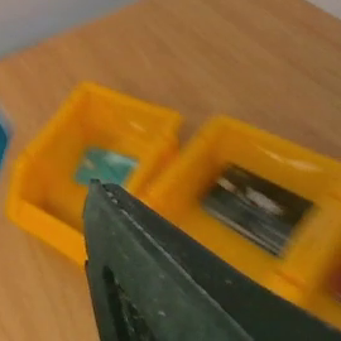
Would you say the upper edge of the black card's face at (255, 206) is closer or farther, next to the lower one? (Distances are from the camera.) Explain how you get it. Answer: Normal (right, down, forward): [-0.06, -0.52, -0.85]
Result: Farther.
